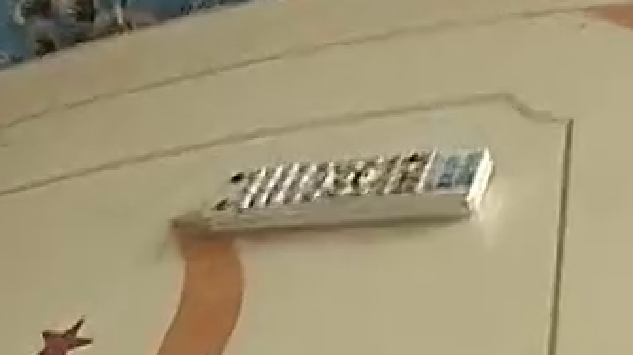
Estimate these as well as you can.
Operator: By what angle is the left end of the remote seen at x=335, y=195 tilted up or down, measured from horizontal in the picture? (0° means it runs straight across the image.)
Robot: Down by 6 degrees.
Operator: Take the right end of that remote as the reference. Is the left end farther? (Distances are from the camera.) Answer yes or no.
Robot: Yes.
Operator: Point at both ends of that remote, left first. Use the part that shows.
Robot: x=177, y=214 and x=494, y=182
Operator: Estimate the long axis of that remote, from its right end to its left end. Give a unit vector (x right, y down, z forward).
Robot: [-0.91, 0.10, 0.40]
